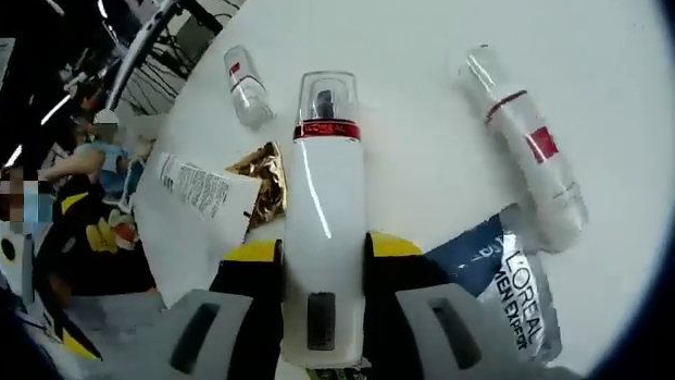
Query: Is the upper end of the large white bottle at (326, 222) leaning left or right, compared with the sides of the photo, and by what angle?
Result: 1 deg right
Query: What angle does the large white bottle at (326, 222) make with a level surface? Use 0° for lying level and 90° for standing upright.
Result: 5 deg
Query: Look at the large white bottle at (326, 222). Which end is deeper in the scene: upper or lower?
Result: the upper end
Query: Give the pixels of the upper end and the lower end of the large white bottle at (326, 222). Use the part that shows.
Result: (329, 72) and (322, 368)
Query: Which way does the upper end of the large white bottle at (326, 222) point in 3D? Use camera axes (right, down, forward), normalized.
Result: x=0.00, y=-0.95, z=0.31
